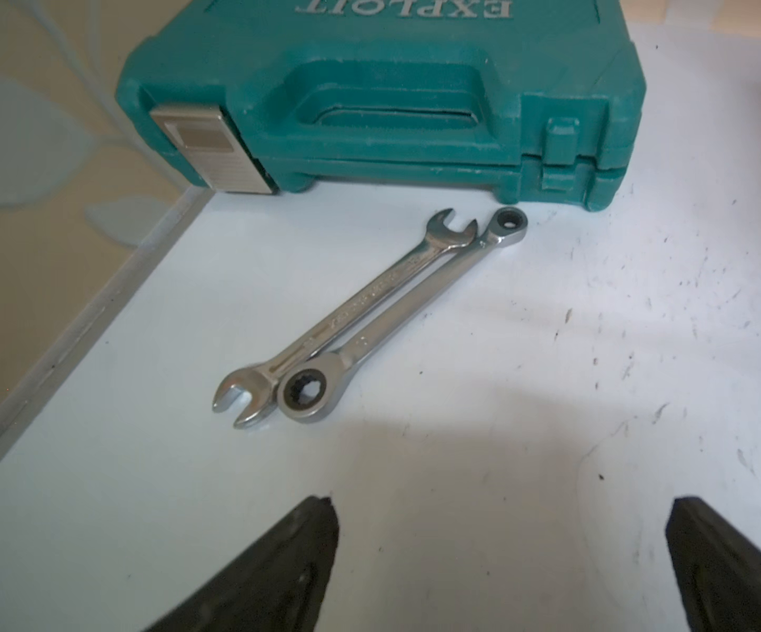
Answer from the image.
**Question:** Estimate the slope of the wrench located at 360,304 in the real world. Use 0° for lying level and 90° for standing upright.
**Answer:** 2 degrees

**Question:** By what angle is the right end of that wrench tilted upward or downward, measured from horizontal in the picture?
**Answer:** up by 39 degrees

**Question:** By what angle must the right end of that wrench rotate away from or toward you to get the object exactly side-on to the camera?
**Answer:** turn it toward me by 6 degrees

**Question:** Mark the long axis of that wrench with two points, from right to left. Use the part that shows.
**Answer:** 472,215 and 219,416

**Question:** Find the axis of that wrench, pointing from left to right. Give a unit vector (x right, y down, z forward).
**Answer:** [0.77, -0.63, 0.11]

